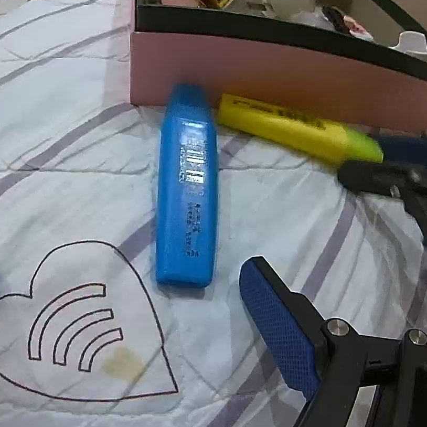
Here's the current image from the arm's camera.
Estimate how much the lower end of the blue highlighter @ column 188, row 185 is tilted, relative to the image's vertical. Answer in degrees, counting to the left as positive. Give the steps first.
Ends: lower column 183, row 286; upper column 188, row 84
Result: 1
